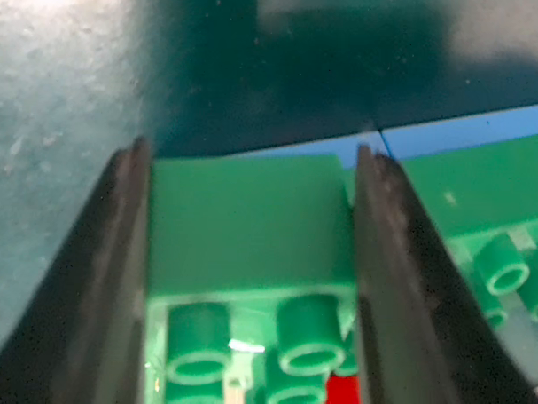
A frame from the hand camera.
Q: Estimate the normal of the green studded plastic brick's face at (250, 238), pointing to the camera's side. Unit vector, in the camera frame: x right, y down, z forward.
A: x=0.13, y=-0.45, z=-0.88
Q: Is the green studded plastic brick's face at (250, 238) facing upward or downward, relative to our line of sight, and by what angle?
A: 25 deg upward
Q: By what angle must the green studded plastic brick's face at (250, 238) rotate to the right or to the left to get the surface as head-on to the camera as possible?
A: Turn it 7 deg to the left
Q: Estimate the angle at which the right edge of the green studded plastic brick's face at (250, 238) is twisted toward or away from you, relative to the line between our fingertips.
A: 7 deg away from me
